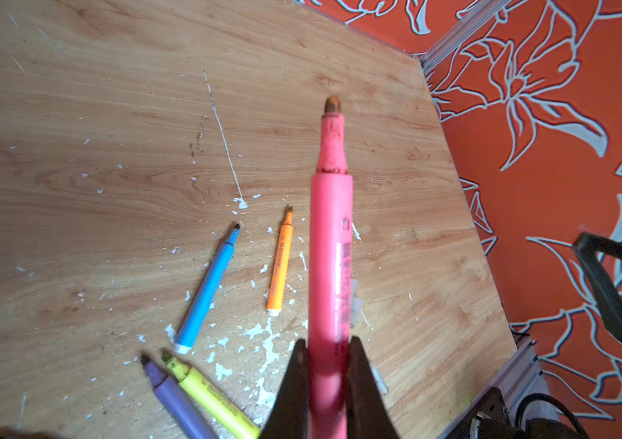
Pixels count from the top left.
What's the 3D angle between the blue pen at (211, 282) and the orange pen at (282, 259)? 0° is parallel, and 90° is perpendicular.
10 degrees

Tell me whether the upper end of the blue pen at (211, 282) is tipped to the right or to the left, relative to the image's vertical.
To the right

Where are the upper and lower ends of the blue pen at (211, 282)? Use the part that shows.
(238, 224) and (179, 353)

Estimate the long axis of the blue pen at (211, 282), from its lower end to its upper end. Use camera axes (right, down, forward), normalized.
[0.28, -0.85, 0.44]

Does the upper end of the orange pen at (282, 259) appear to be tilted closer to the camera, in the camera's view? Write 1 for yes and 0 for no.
0

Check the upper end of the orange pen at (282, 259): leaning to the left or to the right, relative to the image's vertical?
To the right

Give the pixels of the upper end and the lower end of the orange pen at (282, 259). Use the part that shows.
(290, 206) and (272, 316)

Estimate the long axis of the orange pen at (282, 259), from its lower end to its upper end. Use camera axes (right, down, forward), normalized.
[0.12, -0.92, 0.37]

